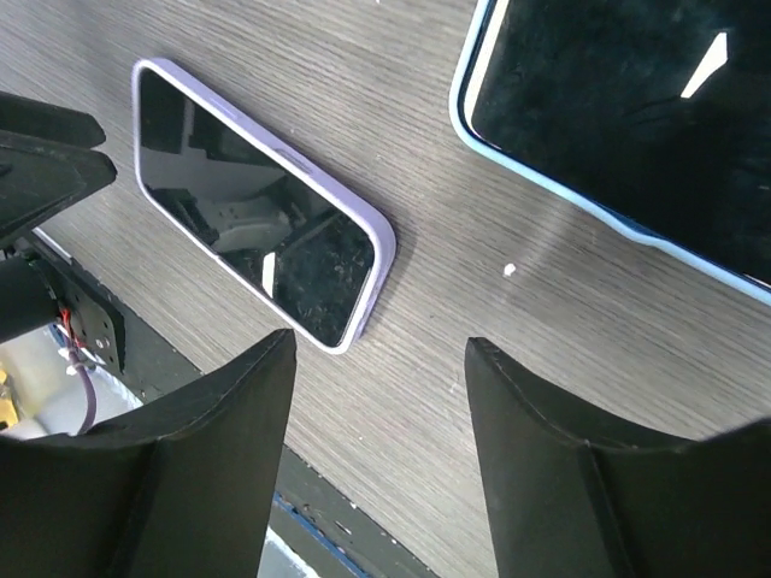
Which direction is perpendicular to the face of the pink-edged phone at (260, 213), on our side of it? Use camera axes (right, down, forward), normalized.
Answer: x=-0.56, y=0.40, z=-0.73
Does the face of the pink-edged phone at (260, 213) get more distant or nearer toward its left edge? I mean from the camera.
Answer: More distant
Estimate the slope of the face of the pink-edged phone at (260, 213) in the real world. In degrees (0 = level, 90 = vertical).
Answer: 0°
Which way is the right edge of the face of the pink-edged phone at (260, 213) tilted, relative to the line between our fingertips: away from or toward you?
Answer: Toward
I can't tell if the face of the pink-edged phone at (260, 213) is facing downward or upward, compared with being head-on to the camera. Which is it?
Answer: Down
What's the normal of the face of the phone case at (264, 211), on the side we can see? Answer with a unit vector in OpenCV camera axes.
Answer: x=-0.56, y=0.39, z=-0.73
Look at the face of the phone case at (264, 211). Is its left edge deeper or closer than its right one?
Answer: Deeper
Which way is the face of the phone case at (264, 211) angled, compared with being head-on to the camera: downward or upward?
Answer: Down
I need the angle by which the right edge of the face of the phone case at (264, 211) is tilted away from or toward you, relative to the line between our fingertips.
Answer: Toward by 34°
